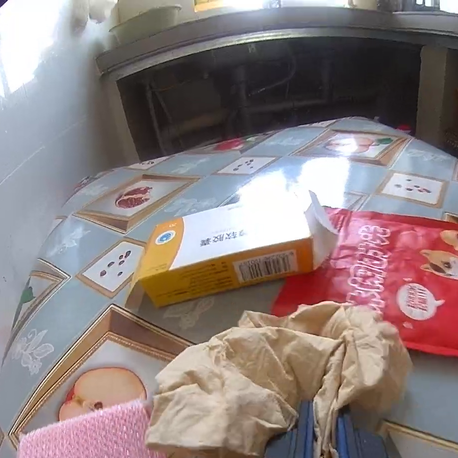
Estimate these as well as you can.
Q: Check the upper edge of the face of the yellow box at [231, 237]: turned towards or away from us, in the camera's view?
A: Away.
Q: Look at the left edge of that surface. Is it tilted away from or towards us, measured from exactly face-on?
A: Away.
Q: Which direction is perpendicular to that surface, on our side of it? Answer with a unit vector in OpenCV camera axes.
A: x=-0.26, y=-0.81, z=-0.52
